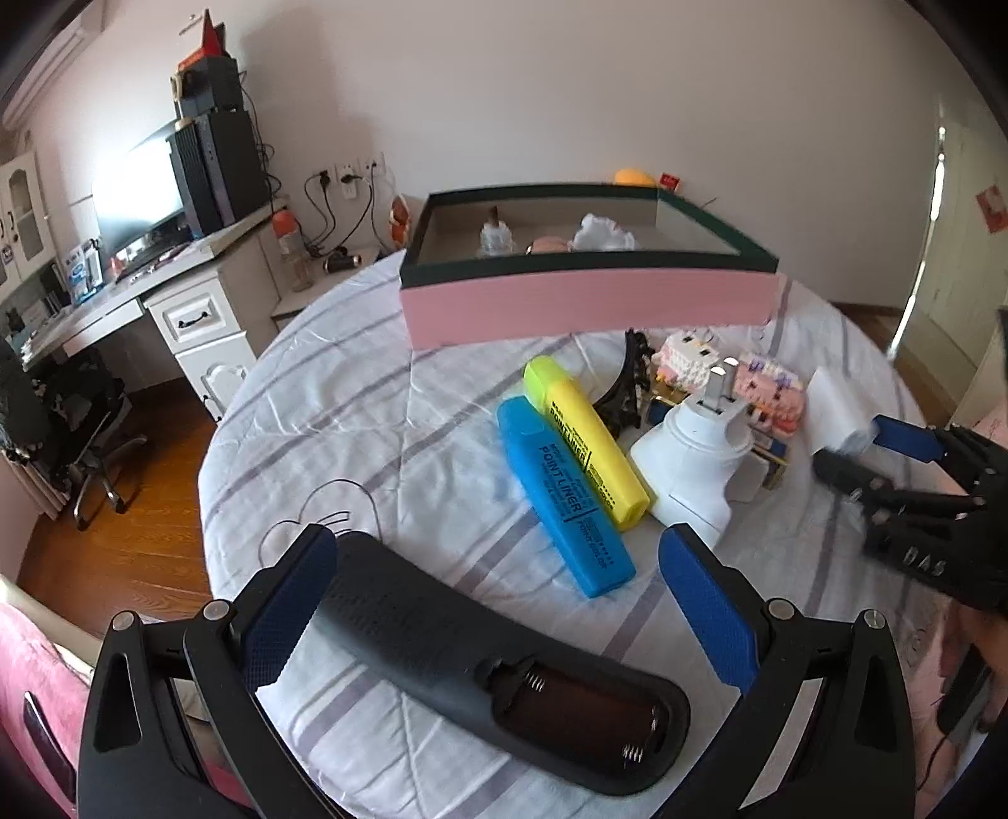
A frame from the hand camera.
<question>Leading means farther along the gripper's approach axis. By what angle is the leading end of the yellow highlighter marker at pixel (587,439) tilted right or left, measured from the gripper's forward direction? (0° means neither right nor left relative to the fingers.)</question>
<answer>Left by 19 degrees.</answer>
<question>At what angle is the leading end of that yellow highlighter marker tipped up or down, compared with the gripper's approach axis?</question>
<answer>Up by 26 degrees.</answer>
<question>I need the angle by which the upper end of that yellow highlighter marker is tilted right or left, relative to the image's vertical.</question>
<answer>Left by 34 degrees.</answer>
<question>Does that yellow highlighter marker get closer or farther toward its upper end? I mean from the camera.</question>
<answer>Farther.</answer>
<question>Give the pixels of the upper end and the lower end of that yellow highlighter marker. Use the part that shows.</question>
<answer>(532,358) and (640,522)</answer>
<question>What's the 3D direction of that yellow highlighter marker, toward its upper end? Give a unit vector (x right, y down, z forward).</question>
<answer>(-0.32, -0.63, 0.71)</answer>
